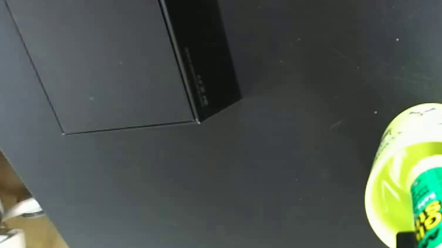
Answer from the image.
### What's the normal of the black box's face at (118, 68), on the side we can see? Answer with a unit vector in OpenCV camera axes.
x=-0.41, y=0.28, z=-0.87

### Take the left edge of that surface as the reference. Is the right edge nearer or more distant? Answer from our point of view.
nearer

